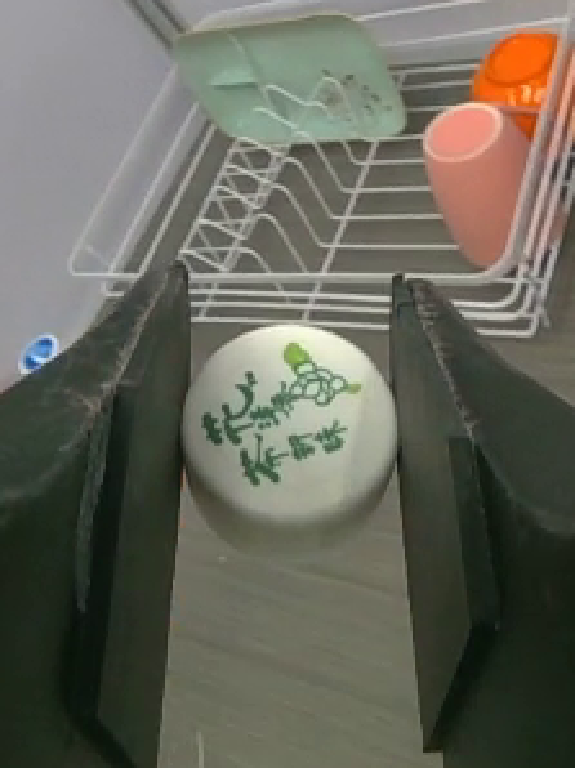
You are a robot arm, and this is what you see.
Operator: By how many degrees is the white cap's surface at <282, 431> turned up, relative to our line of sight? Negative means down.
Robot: 25
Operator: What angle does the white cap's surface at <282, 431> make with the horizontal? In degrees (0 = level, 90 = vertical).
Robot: 31 degrees
